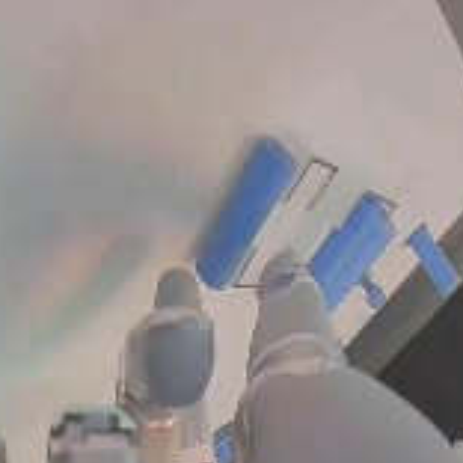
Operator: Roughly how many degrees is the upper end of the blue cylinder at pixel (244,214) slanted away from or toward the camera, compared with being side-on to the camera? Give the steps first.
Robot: Ends: upper (283,145); lower (207,283)
Axis, lower to upper (right, down, forward): (0.51, -0.77, -0.38)
Result: Toward by 20°
